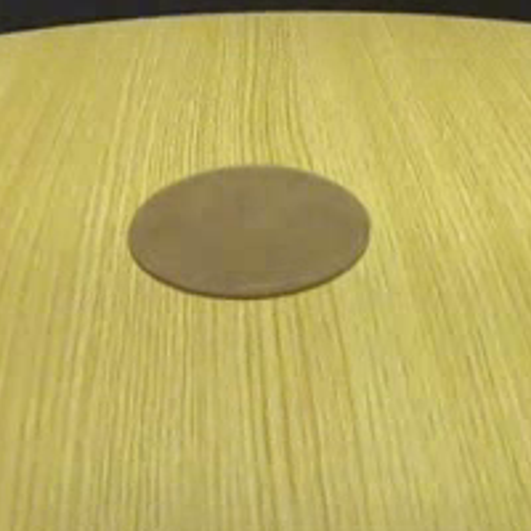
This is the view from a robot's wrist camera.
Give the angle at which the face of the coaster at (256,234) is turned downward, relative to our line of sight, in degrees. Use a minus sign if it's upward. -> -53
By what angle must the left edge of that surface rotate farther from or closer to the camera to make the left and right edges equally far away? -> turn it closer to the camera by 1°
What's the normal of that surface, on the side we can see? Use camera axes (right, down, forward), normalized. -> (-0.01, -0.78, -0.63)
